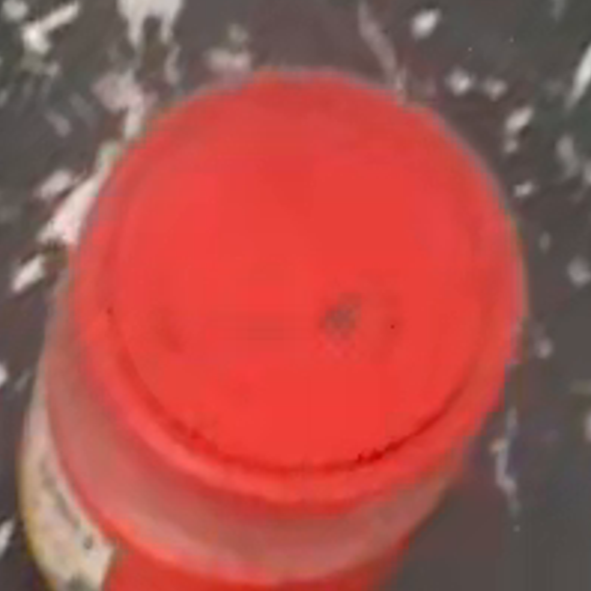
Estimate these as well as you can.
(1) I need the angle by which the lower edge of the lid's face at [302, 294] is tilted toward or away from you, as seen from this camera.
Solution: toward by 27 degrees
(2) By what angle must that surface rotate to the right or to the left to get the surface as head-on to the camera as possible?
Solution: turn it left by 13 degrees
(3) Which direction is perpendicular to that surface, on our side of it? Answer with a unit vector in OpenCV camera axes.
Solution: x=0.20, y=-0.44, z=-0.88
